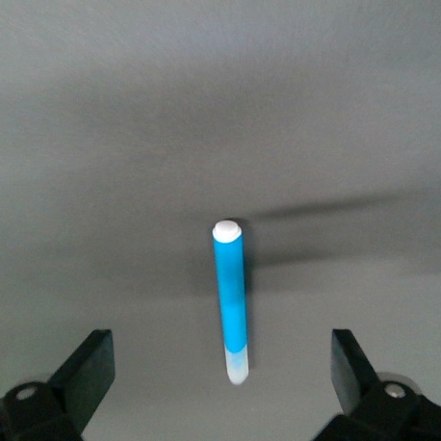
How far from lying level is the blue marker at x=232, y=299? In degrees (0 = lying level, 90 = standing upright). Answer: 1 deg
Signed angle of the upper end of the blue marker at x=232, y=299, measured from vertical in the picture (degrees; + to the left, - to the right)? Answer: 4
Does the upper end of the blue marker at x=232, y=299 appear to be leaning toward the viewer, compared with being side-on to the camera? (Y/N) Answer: Y
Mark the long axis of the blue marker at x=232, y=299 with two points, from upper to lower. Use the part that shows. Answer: x=226, y=220 and x=238, y=384
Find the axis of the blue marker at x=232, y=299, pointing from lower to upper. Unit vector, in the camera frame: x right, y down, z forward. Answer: [-0.07, -0.82, -0.56]
